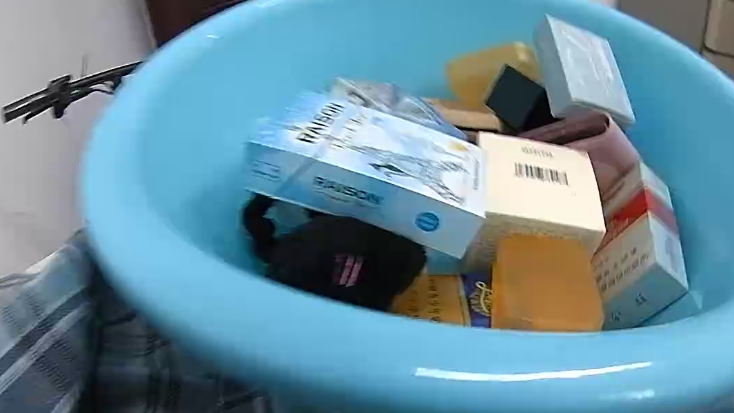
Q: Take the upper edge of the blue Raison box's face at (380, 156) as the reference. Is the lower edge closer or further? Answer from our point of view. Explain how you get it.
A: Normal (right, down, forward): x=0.22, y=-0.75, z=-0.62
Result: Closer.
